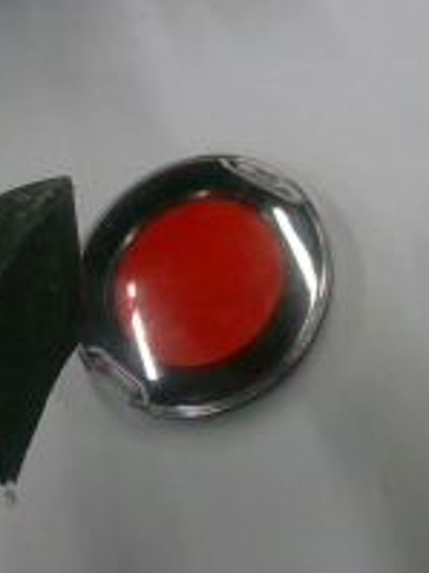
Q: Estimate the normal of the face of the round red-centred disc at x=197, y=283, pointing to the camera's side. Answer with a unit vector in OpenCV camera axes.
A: [-0.33, -0.34, -0.88]
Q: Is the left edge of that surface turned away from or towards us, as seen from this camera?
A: away
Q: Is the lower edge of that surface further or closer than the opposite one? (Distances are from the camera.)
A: closer
